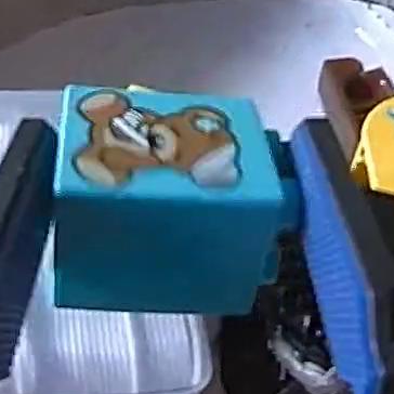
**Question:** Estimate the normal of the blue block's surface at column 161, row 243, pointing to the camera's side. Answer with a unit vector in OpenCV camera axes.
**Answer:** (0.06, 0.69, -0.72)

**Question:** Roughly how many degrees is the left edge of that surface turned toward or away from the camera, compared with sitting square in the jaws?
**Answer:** 1° toward

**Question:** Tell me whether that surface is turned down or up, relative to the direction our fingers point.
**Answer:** Down

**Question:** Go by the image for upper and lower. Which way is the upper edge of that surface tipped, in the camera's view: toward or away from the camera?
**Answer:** Toward

